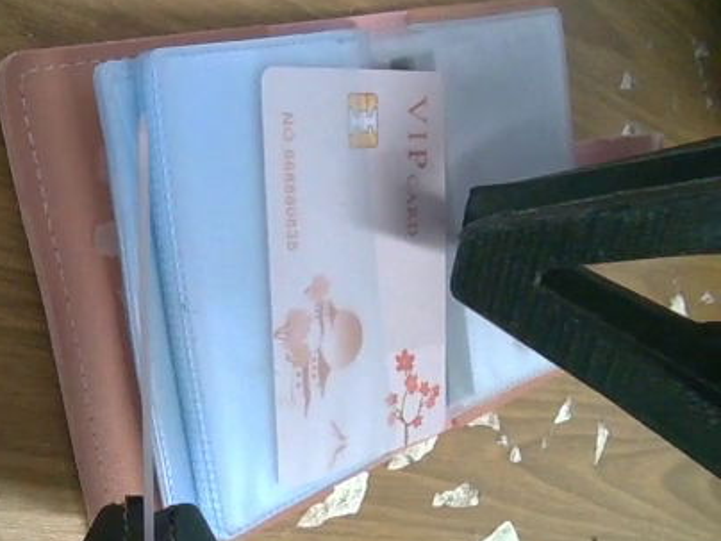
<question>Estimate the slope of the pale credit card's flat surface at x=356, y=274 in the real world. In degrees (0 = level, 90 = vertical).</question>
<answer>4°</answer>
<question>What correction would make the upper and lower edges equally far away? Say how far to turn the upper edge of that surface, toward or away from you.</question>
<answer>turn it 4° away from me</answer>
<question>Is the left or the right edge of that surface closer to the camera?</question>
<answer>left</answer>
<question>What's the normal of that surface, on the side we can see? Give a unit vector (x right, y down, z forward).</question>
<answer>[0.75, 0.05, -0.66]</answer>
